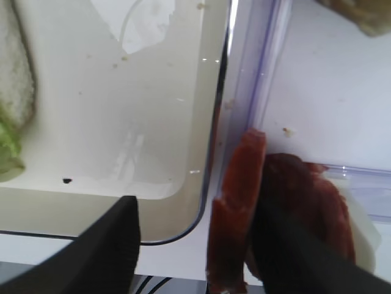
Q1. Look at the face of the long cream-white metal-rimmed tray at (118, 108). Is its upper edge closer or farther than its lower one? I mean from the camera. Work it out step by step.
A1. Normal (right, down, forward): (-0.02, 0.51, -0.86)
Result: closer

